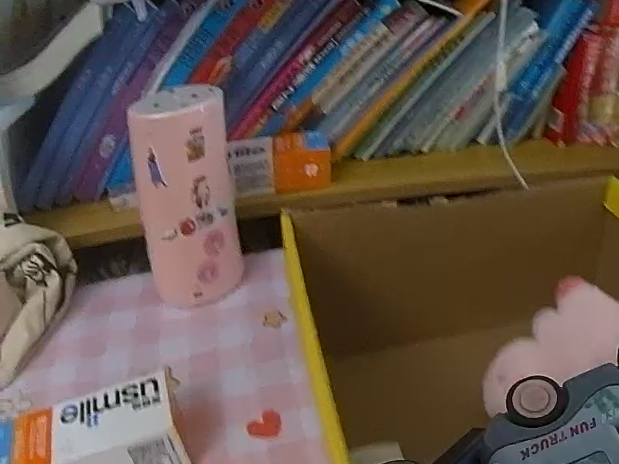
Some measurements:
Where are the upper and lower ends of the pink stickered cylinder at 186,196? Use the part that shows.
177,87 and 204,304
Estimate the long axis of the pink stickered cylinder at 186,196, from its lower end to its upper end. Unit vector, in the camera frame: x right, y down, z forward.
[-0.07, -0.89, -0.45]
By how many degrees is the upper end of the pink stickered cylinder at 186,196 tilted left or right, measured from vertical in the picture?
7 deg left.
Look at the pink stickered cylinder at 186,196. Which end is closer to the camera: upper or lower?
The upper end.
